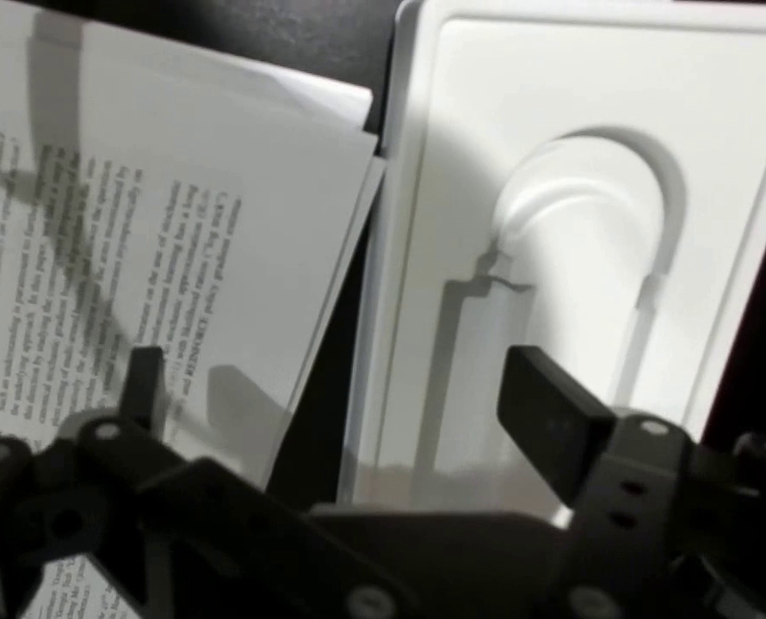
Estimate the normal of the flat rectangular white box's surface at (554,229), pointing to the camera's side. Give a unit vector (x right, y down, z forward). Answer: x=0.20, y=0.32, z=-0.93
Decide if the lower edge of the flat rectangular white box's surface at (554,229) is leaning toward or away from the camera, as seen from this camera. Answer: away
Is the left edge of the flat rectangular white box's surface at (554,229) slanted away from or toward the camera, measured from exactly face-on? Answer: toward
